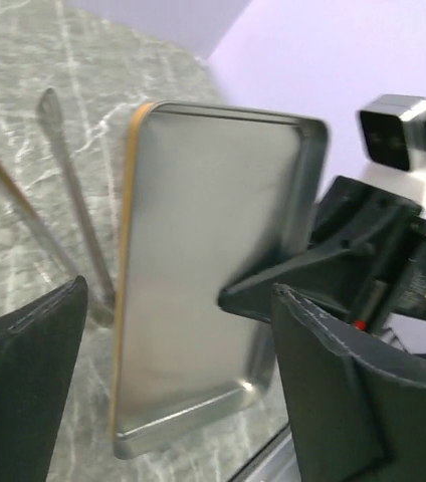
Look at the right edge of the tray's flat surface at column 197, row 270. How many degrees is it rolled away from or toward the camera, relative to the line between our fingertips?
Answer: 32° away
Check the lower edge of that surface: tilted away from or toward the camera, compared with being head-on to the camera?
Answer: away
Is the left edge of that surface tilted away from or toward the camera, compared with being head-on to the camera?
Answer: toward
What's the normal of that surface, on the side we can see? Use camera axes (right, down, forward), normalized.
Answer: x=0.55, y=0.37, z=-0.74
